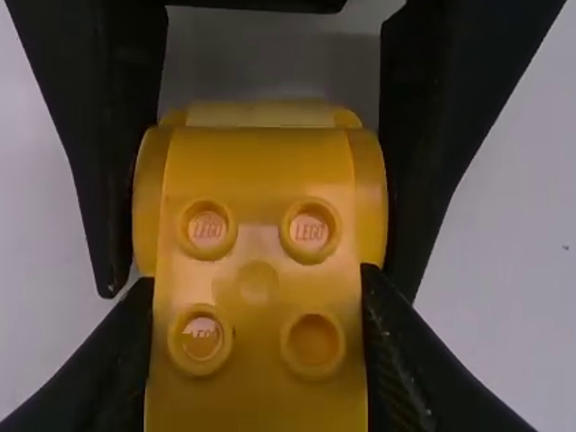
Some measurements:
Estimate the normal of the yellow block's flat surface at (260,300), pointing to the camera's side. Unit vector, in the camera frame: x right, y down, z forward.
(0.08, -0.21, -0.98)
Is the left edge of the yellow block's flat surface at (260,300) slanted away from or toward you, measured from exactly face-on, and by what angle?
2 deg toward me.
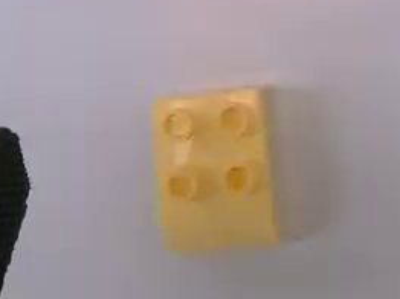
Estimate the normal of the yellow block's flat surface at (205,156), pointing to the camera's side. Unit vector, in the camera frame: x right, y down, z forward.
(-0.12, 0.18, -0.98)
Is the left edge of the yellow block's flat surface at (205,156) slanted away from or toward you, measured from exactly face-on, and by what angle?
7 deg away from me.
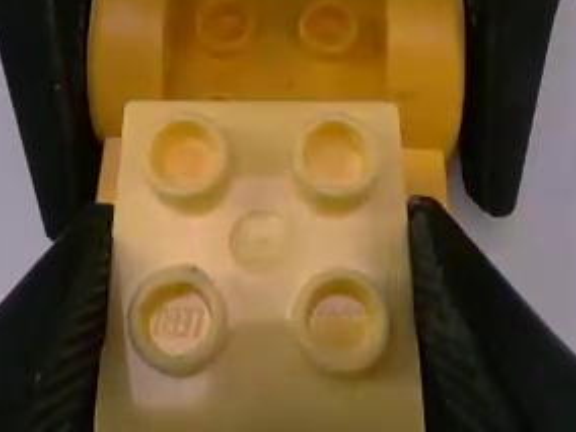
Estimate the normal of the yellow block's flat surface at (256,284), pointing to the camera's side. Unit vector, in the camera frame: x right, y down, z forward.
(0.03, -0.25, -0.97)
